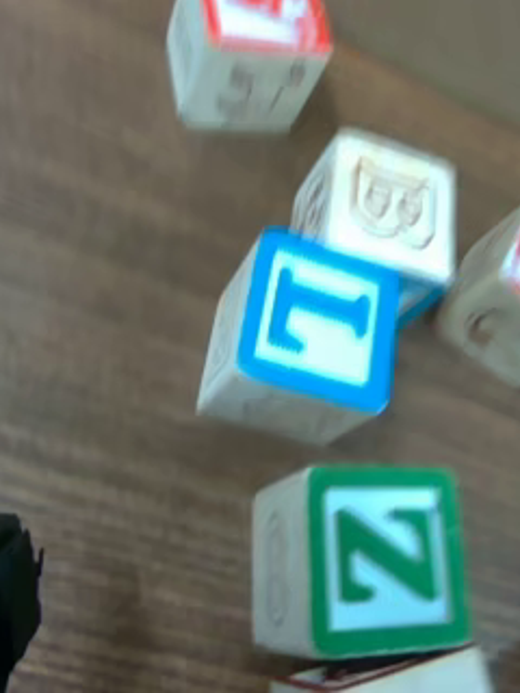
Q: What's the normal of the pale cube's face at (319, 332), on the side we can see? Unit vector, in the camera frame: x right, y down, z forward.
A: x=0.25, y=-0.28, z=-0.93
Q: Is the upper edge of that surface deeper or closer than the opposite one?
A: Deeper.
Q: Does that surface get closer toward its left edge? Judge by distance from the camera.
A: Yes.
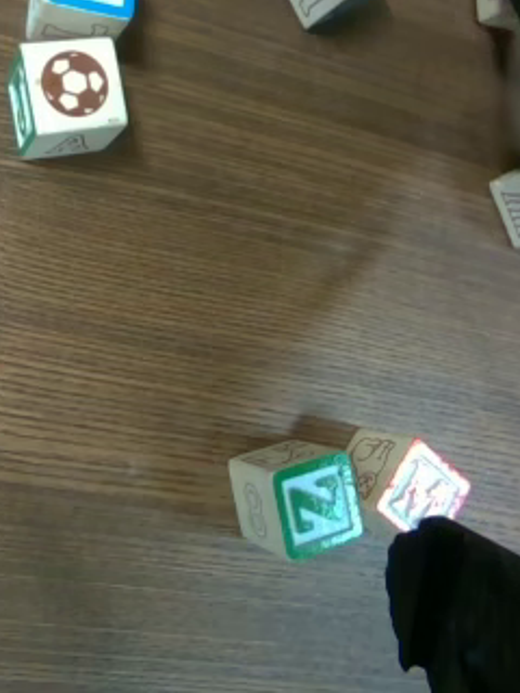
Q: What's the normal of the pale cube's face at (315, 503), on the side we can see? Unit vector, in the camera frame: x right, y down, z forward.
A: x=0.49, y=-0.03, z=-0.87
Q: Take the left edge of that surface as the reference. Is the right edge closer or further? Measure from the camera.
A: Further.
